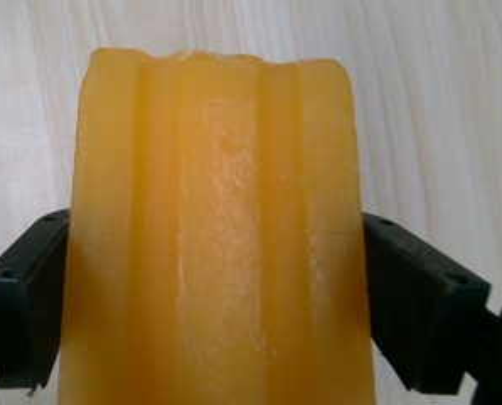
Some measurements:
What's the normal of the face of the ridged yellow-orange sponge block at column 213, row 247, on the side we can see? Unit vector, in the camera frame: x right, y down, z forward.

[0.20, -0.13, -0.97]

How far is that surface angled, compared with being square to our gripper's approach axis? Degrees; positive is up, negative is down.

25

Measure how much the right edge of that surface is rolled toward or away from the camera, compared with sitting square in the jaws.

1 degree toward.

